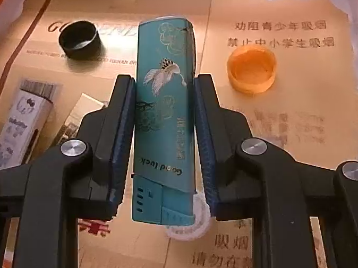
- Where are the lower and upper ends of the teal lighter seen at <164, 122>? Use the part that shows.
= <164, 225> and <165, 17>
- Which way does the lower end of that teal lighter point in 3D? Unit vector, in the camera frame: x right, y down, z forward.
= (0.01, 0.98, -0.22)
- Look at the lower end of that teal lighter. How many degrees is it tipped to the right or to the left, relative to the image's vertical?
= 0°
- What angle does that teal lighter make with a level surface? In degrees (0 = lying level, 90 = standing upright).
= 7°
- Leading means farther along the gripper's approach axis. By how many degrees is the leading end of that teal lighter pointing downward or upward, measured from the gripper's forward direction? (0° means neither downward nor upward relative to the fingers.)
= 39° up
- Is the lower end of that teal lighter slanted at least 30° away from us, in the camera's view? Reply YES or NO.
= NO
